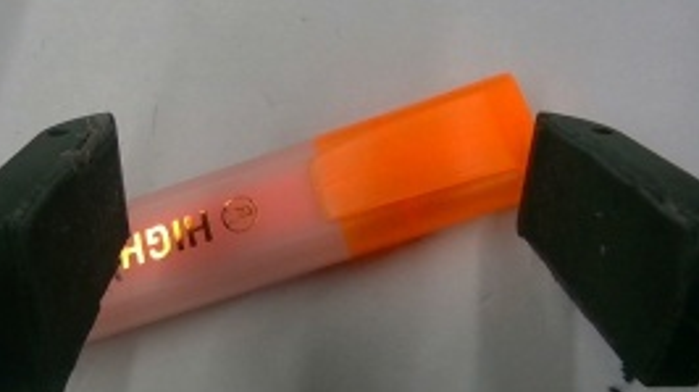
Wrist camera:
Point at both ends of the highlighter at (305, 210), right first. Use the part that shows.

(536, 127) and (74, 292)

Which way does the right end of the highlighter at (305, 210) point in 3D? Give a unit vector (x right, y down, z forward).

(0.94, -0.34, 0.01)

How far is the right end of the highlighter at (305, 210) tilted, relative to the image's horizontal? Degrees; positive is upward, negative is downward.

20

